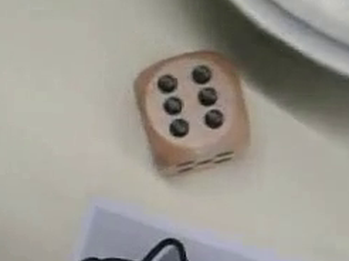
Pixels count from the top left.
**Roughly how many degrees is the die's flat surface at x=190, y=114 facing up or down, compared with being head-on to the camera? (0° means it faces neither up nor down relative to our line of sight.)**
13 degrees up.

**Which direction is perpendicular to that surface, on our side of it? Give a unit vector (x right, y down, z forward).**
x=0.04, y=-0.20, z=-0.98

